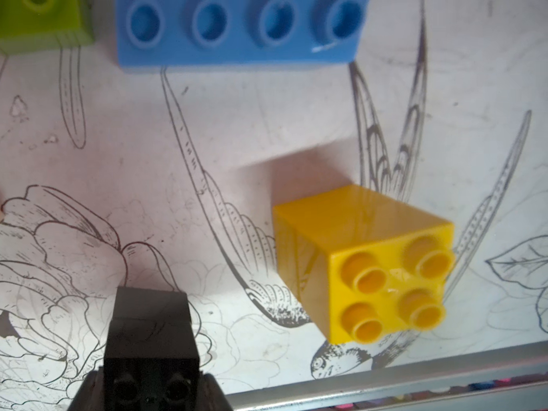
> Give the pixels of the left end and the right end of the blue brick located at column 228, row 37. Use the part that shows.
column 115, row 38 and column 361, row 37
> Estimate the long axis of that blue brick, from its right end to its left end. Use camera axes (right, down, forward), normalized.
(-0.92, -0.03, -0.39)
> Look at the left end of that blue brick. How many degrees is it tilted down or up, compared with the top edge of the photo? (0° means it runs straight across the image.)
0°
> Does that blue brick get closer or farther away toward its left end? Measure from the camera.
closer
